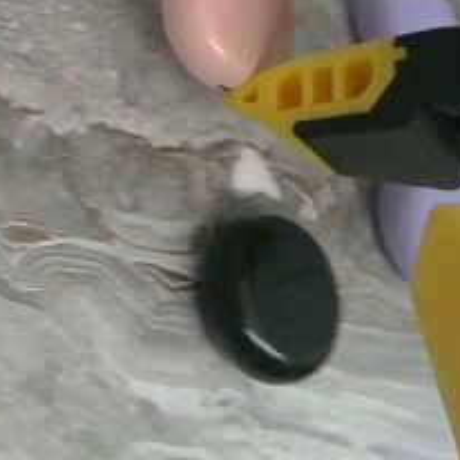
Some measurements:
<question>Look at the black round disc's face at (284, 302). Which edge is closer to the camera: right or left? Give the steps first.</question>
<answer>Normal (right, down, forward): (0.66, -0.13, -0.74)
Result: The left edge.</answer>
